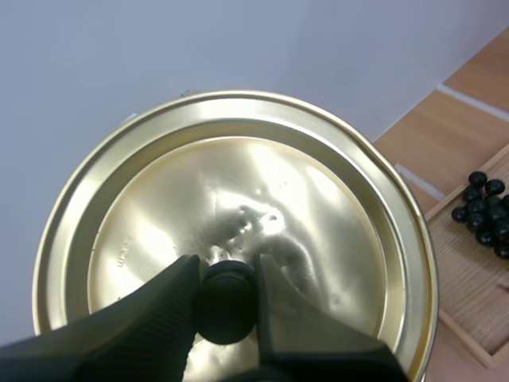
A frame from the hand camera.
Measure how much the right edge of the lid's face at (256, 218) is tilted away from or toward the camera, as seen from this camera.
Toward by 3 deg
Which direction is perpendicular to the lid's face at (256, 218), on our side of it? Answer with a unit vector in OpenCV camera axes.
[-0.07, -0.06, -1.00]
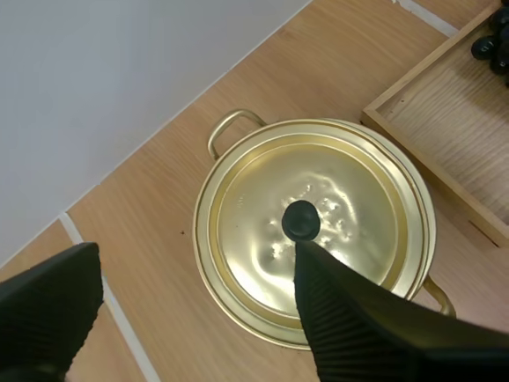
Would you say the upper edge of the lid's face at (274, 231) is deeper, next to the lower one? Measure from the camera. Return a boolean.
True
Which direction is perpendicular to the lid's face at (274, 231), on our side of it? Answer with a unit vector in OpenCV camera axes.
[-0.17, -0.27, -0.95]
